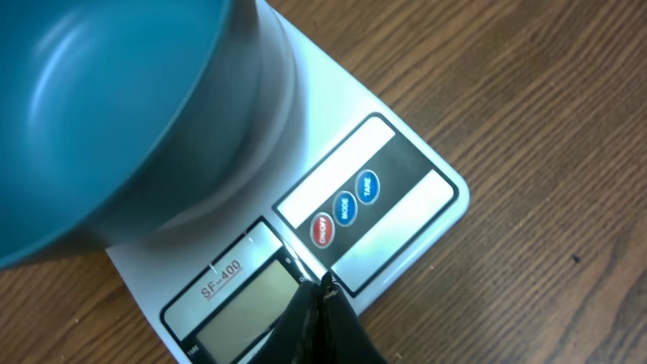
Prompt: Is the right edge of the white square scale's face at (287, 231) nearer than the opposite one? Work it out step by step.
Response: Normal (right, down, forward): x=-0.12, y=-0.18, z=-0.98
Result: Yes.

